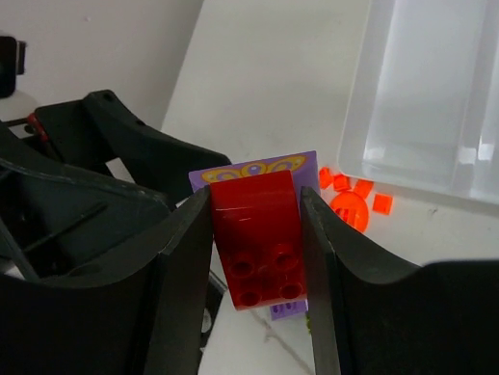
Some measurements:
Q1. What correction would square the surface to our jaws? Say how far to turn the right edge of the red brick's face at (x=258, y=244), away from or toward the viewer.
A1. Turn it toward the viewer by 3°

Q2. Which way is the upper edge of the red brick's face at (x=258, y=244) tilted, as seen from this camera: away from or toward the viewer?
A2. Toward

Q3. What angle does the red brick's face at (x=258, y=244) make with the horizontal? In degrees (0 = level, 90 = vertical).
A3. 58°

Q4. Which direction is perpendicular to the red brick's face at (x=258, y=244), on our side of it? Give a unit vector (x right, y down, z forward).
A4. x=-0.01, y=0.35, z=-0.93

